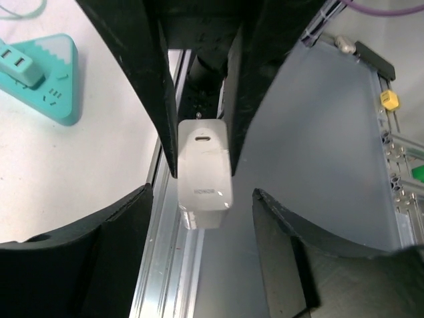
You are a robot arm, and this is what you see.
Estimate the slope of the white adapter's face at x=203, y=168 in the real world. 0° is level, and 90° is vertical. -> 18 degrees.
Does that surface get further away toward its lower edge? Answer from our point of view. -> Nope.
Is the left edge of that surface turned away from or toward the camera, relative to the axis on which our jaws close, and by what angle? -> Toward by 2 degrees.
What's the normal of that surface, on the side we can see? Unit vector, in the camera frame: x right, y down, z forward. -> x=0.02, y=-0.42, z=-0.90
